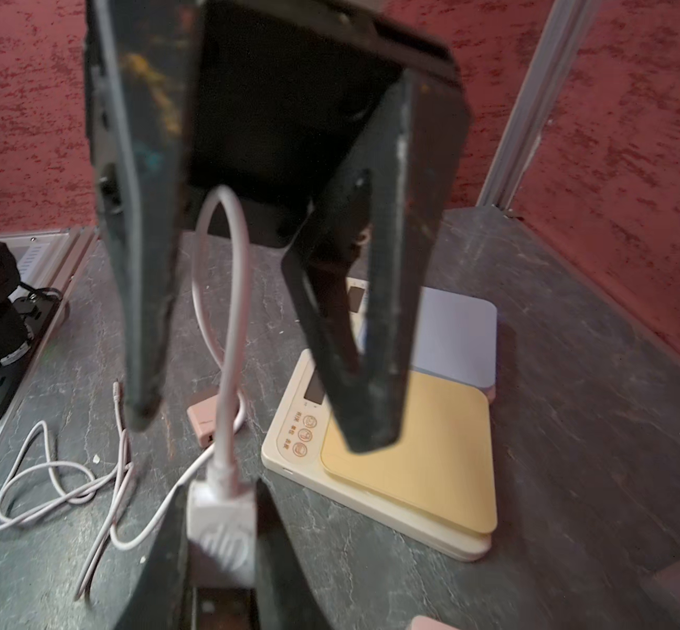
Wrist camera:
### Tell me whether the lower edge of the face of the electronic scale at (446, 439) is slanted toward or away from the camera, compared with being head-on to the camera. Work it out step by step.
Normal (right, down, forward): (0.12, -0.74, -0.66)
Result: toward

